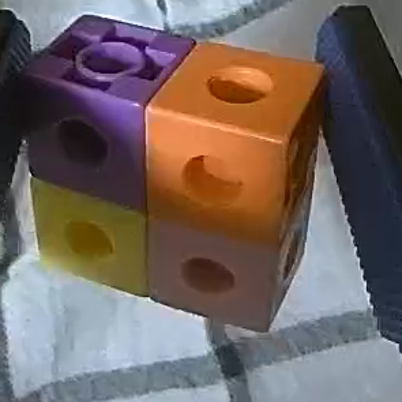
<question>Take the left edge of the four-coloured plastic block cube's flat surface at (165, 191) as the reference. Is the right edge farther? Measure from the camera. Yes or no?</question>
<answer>no</answer>
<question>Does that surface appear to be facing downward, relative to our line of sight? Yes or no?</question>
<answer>yes</answer>
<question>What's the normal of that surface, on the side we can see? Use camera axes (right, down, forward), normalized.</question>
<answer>(-0.31, 0.69, -0.65)</answer>
